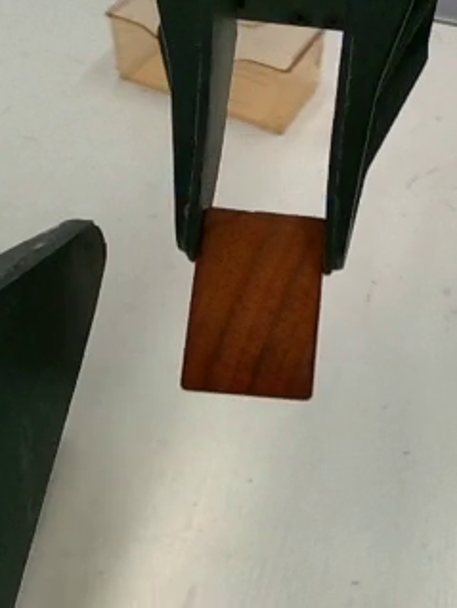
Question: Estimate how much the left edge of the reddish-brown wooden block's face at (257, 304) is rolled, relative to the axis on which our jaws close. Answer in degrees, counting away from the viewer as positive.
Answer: -2

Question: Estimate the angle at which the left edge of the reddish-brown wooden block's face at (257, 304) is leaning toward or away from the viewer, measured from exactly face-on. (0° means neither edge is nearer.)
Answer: 3 deg away

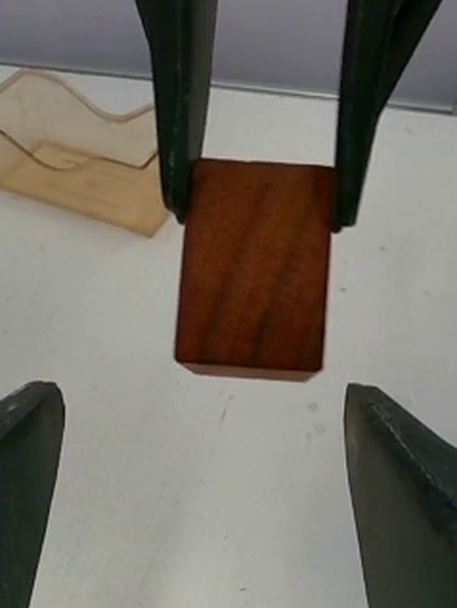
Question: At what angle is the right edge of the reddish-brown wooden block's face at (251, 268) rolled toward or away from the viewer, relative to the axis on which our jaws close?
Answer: 4 deg toward

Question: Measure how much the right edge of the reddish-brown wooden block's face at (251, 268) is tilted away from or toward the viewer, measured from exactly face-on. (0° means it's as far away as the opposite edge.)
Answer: 3 deg toward

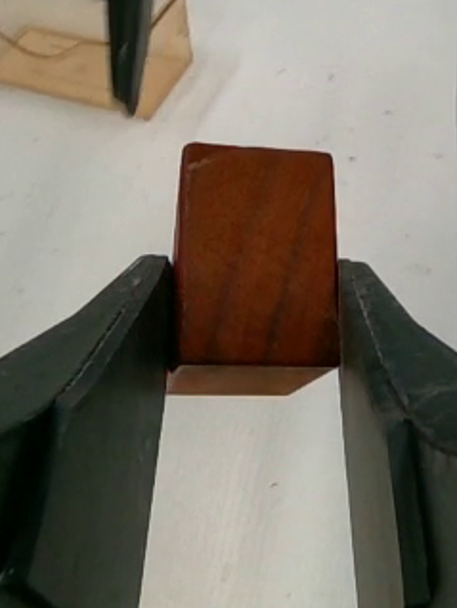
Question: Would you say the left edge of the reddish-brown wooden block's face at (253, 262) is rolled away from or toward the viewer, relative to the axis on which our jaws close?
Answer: Toward

